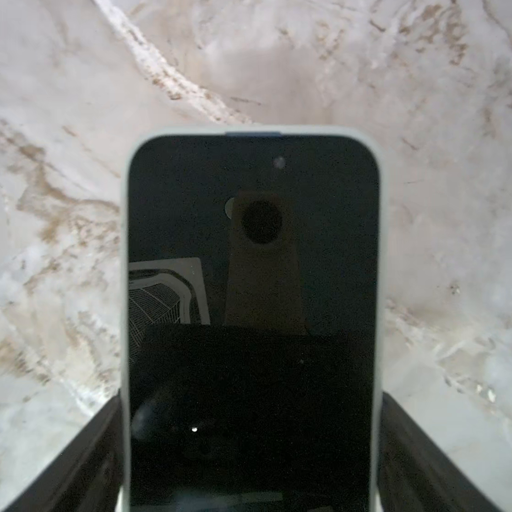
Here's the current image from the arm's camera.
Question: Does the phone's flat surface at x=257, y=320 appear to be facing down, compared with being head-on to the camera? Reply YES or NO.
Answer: YES

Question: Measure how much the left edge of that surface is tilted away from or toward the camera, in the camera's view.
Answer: 0°

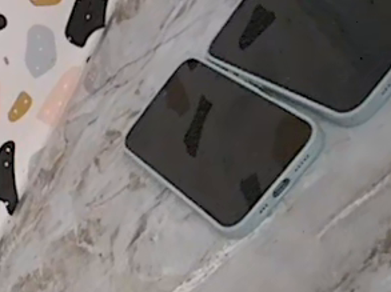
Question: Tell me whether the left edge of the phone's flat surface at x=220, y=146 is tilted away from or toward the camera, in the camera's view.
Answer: away from the camera

